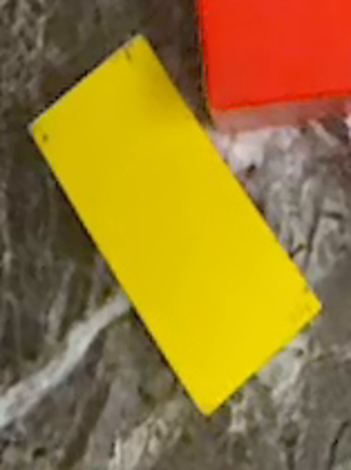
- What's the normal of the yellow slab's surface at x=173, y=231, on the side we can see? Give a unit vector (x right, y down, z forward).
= (-0.08, -0.04, -1.00)
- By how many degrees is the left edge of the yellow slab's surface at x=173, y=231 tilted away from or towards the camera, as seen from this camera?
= 4° away
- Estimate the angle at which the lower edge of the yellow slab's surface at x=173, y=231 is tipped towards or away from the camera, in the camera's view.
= 2° towards
